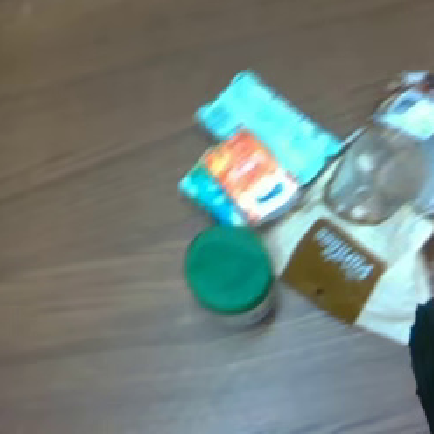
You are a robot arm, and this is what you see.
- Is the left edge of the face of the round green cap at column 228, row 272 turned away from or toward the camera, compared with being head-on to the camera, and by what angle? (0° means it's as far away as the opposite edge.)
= 6° away from the camera
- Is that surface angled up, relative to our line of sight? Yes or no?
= yes
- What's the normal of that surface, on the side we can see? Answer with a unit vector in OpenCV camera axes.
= x=-0.13, y=-0.30, z=-0.94
